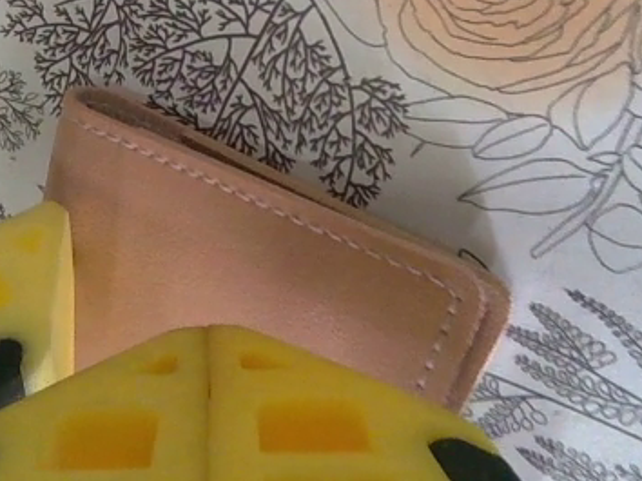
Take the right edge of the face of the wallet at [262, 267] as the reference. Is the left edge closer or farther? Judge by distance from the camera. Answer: farther
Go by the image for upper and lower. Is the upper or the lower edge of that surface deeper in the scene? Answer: the lower edge
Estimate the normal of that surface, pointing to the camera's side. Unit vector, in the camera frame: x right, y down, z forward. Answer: x=-0.30, y=0.33, z=-0.89
